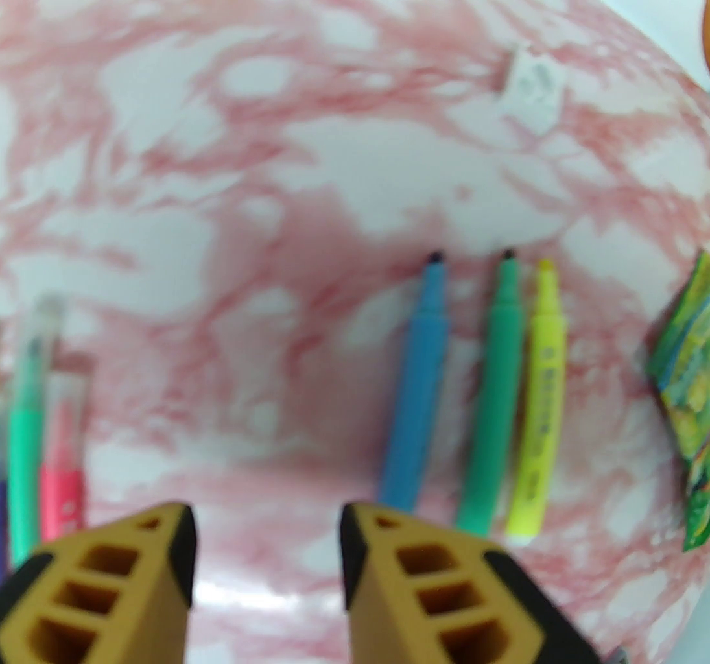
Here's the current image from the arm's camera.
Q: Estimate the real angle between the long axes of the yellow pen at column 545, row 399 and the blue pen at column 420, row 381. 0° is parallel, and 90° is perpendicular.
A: 5 degrees
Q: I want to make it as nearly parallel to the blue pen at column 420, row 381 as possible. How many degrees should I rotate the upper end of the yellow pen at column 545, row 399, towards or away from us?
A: turn it away from us by 2 degrees
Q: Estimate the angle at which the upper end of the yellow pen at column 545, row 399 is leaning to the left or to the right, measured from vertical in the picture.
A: right by 5 degrees
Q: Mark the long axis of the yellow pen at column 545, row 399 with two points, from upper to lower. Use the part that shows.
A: column 546, row 260 and column 522, row 536
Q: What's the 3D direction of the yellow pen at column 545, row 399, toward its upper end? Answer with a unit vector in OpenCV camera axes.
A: x=0.09, y=-0.99, z=0.14
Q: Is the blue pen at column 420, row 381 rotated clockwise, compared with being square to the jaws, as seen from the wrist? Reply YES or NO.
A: YES
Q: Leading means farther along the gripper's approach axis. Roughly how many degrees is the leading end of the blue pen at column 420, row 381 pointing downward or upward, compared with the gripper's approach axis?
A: up by 55 degrees
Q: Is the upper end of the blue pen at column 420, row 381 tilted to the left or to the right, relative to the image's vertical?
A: right
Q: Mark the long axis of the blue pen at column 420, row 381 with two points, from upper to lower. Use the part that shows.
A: column 438, row 252 and column 391, row 508
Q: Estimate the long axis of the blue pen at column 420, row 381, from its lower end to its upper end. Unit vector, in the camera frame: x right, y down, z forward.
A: x=0.18, y=-0.98, z=0.13
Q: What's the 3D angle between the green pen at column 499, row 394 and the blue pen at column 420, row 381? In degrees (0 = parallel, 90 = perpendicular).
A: 3 degrees
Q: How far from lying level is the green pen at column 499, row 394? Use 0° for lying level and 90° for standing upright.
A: 2 degrees
